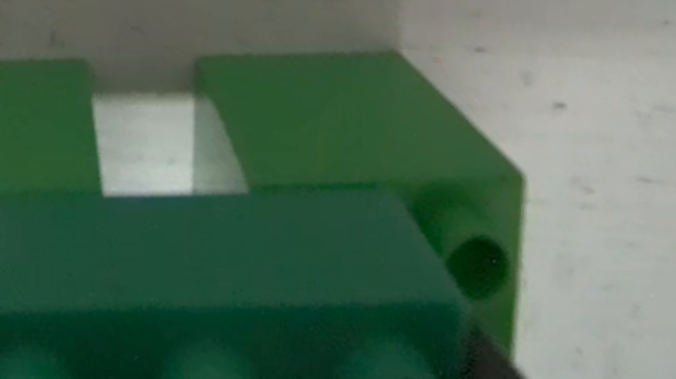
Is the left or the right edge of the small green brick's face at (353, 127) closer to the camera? Left.
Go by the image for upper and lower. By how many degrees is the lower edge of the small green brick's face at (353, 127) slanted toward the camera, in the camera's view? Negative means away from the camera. 65
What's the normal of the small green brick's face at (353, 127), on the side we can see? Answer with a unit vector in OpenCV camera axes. [0.10, -0.88, -0.46]
